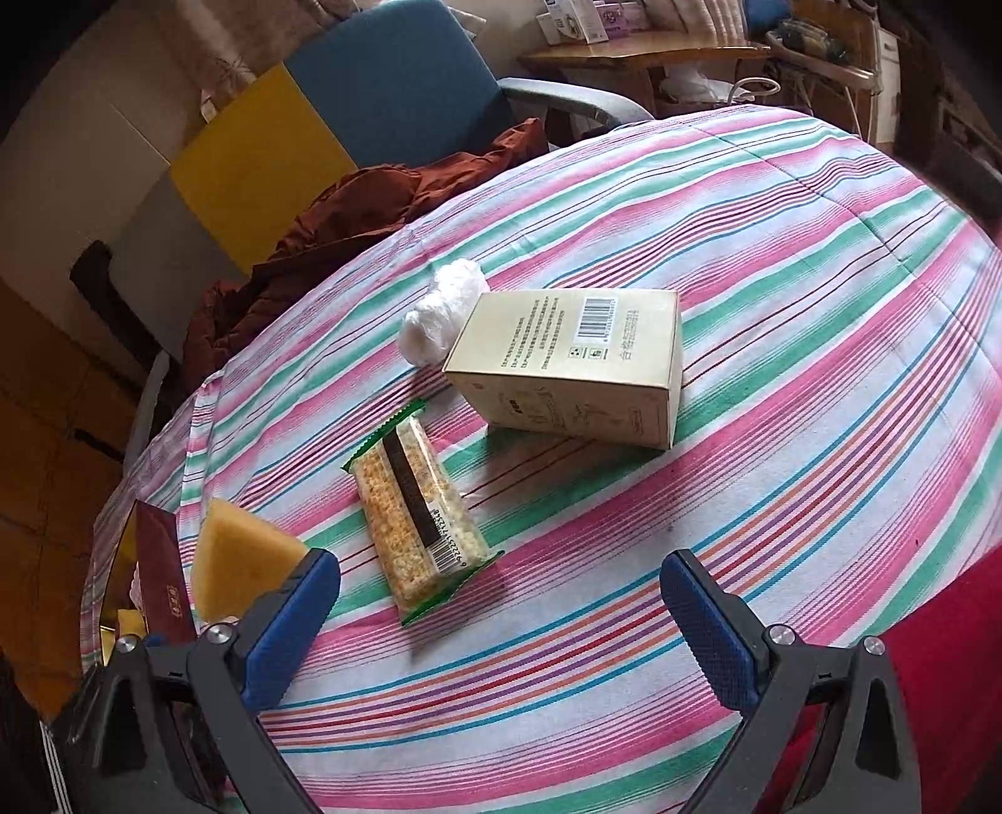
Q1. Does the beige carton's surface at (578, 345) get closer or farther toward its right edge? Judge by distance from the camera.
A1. Closer

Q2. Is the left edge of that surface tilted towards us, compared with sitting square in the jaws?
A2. Nope

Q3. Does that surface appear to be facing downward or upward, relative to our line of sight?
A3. Upward

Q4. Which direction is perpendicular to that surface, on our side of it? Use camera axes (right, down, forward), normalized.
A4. (-0.39, -0.48, -0.78)

